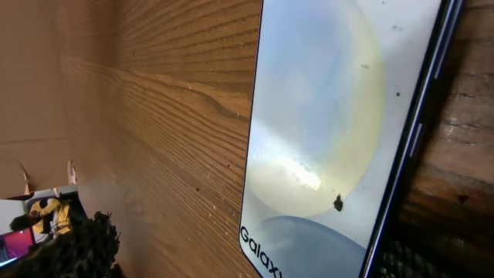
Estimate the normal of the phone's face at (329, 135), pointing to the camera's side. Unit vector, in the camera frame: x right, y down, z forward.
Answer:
x=-0.75, y=0.14, z=-0.65
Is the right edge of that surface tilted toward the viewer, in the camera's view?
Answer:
Yes
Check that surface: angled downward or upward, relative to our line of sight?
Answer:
Down
